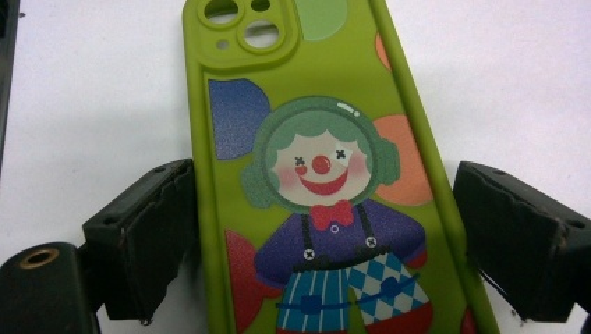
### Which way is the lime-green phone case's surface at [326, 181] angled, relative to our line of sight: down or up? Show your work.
Normal (right, down, forward): (0.00, -0.29, -0.96)
Result: up

